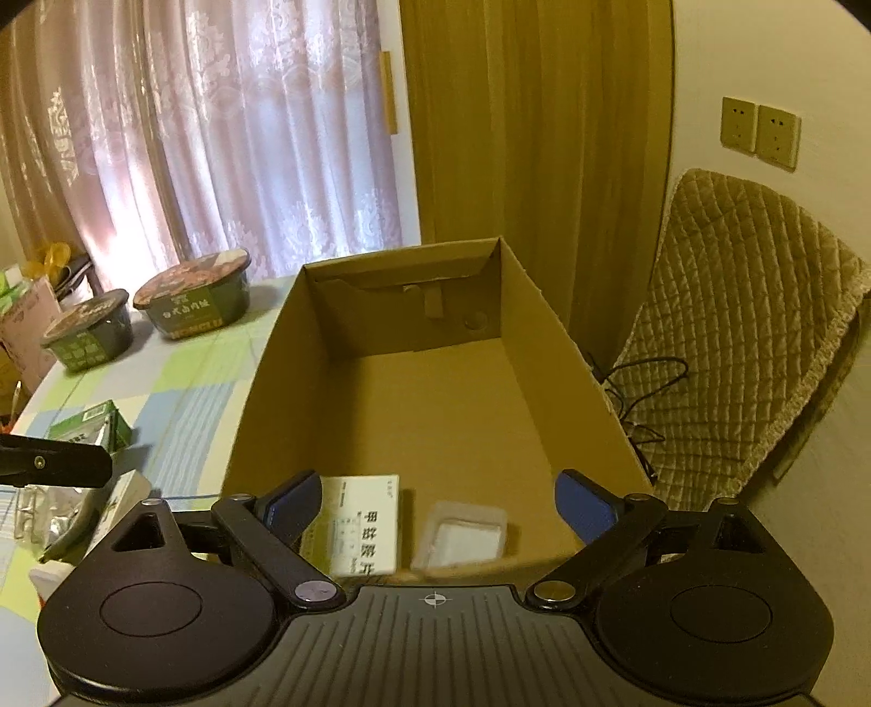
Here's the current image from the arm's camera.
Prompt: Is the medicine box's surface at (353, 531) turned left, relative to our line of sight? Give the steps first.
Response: Normal (right, down, forward): x=-0.11, y=-0.80, z=-0.59
Result: Yes.

